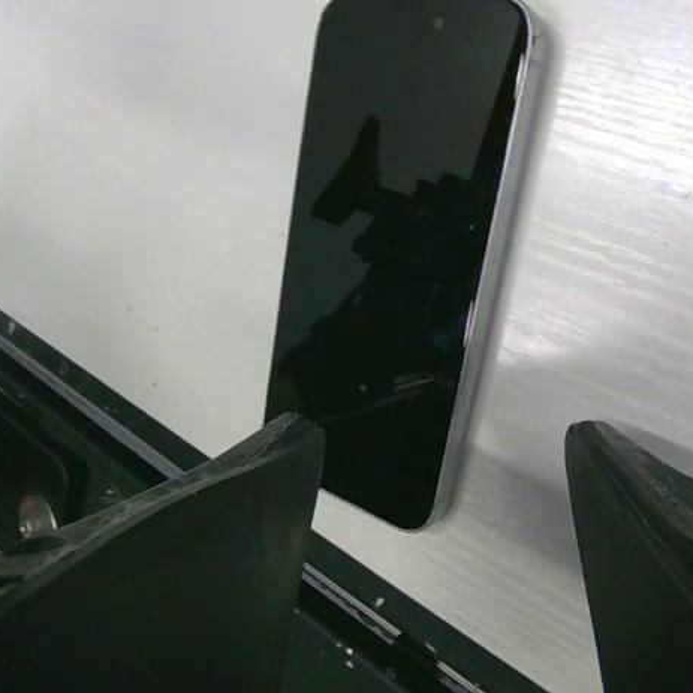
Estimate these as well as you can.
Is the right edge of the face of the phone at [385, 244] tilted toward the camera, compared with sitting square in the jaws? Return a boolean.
true
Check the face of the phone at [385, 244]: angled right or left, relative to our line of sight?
left
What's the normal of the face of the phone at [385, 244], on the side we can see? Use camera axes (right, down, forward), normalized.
[-0.64, 0.08, -0.77]
